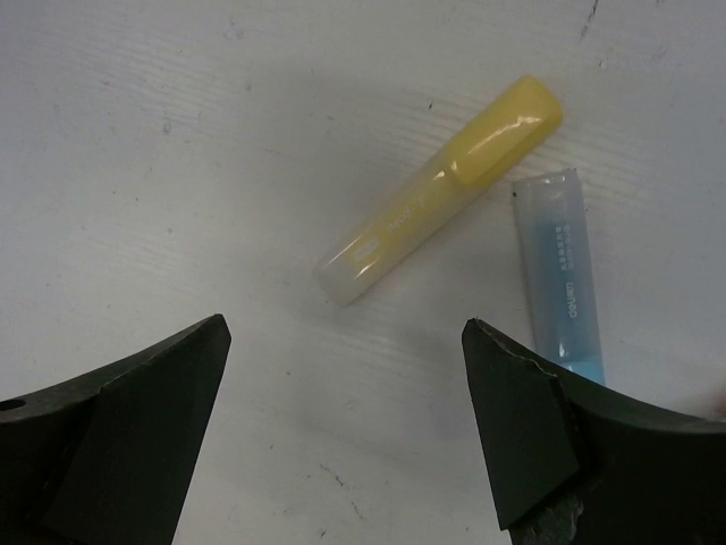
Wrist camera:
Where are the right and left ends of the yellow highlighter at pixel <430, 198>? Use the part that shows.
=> <550, 90> and <325, 292>
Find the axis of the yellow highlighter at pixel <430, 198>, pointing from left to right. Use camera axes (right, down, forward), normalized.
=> (0.70, -0.62, -0.36)
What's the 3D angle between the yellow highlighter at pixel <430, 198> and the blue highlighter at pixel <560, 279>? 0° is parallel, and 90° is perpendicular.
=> 61 degrees.
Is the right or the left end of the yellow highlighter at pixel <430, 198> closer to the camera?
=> Right.
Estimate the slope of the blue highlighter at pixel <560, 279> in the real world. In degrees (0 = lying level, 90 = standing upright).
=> 5 degrees.
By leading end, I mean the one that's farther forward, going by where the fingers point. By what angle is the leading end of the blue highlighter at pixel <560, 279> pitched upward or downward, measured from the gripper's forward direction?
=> 42 degrees up.
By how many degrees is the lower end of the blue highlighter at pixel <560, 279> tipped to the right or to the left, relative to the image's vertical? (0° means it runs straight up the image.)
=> 9 degrees right.
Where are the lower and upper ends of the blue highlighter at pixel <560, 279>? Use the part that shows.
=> <577, 385> and <543, 175>
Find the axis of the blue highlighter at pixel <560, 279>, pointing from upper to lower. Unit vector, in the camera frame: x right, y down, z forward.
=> (0.19, 0.98, 0.04)
